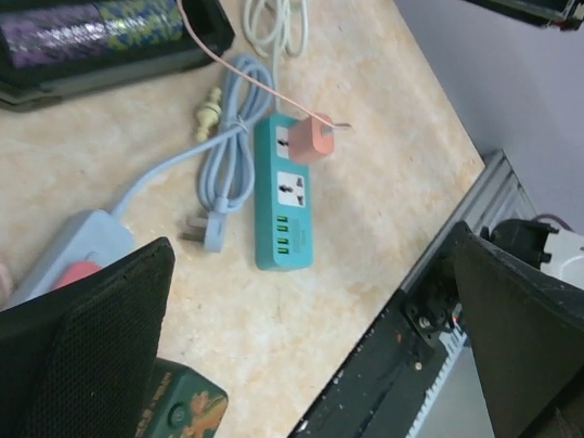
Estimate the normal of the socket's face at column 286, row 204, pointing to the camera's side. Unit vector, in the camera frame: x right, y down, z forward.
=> [0.57, -0.21, -0.79]
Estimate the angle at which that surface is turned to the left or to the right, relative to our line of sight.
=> 35 degrees to the right
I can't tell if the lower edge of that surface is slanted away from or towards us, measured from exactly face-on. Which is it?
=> towards us
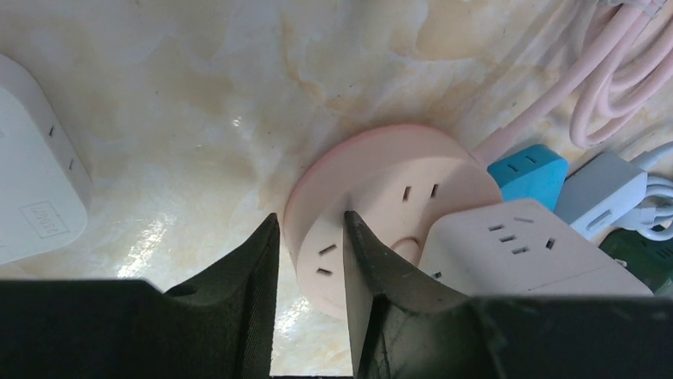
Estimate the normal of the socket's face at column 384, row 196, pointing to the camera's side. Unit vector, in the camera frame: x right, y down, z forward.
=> [0.29, 0.58, -0.76]
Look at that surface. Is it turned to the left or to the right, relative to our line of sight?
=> to the right
